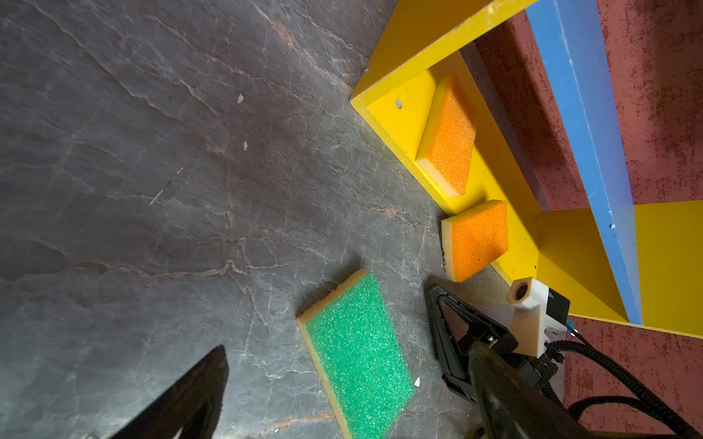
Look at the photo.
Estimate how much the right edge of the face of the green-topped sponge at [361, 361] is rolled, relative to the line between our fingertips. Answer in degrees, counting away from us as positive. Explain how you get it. Normal (right, down, forward): [0.64, -0.05, -0.77]
Line between the fingertips: [1.00, 0.00, 0.02]
Result: 38
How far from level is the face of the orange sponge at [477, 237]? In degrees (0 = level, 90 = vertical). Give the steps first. Normal (right, down, forward): [0.53, 0.04, -0.85]
Up: [0.63, -0.06, -0.77]
Result: 9°
